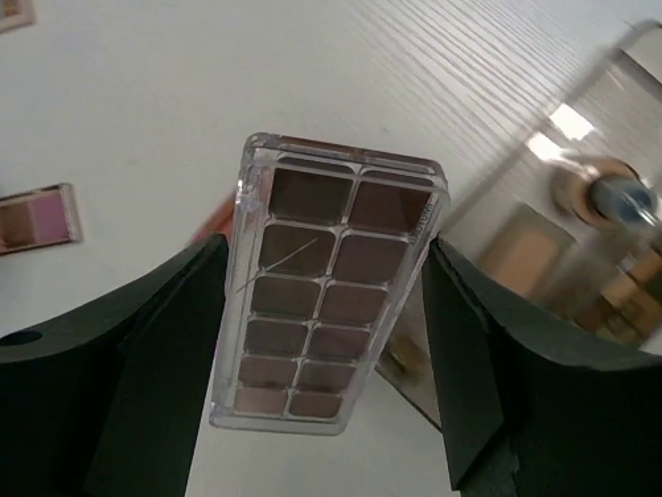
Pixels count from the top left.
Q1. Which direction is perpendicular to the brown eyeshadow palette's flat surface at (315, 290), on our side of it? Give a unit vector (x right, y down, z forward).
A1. x=-0.03, y=0.64, z=-0.77

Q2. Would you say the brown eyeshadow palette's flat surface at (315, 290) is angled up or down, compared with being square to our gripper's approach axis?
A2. up

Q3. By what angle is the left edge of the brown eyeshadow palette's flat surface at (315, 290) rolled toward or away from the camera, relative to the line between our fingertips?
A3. 0°

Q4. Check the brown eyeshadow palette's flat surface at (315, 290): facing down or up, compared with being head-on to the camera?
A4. down

